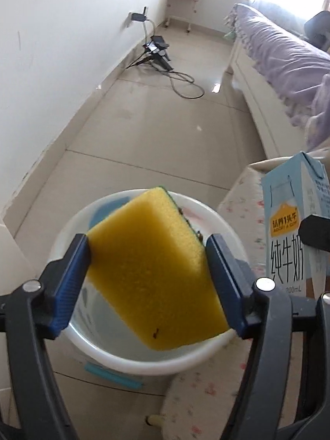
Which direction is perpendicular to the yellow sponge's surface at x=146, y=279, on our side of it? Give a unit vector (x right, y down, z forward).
x=-0.12, y=0.16, z=-0.98
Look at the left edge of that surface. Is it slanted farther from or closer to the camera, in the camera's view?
Farther from the camera
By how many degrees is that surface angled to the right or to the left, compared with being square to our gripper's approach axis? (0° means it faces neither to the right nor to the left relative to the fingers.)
To the left by 12 degrees
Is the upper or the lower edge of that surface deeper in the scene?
The lower edge
